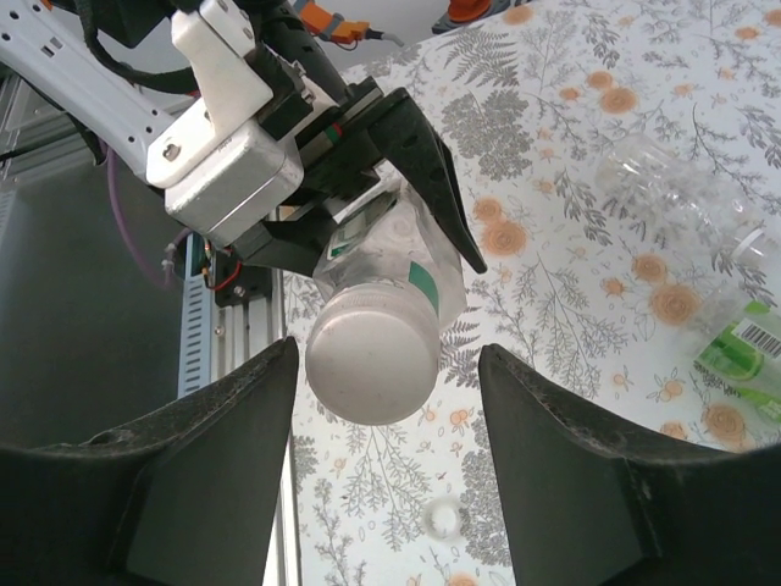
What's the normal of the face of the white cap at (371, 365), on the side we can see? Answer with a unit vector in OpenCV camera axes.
x=-0.02, y=0.27, z=-0.96
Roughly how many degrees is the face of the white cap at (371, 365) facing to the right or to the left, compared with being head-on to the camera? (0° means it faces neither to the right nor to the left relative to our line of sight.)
left by 3 degrees
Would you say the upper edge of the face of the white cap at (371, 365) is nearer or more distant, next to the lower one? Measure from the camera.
nearer
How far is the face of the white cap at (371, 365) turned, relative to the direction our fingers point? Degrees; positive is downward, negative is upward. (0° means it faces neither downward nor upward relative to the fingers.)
-34
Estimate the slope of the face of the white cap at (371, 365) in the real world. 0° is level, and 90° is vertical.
45 degrees
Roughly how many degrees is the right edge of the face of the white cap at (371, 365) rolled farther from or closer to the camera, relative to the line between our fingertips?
0 degrees
